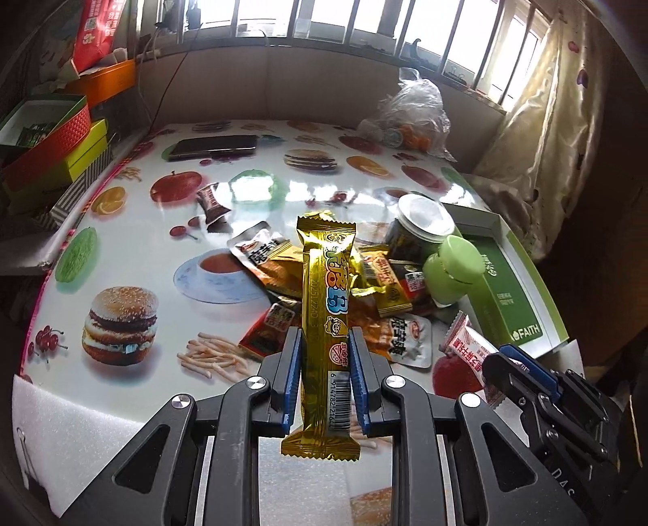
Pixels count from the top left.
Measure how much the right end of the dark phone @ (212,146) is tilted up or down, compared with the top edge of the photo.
6 degrees up.

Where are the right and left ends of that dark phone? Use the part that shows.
(256,143) and (168,152)

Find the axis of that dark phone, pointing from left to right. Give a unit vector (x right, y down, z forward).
[0.96, -0.08, 0.26]

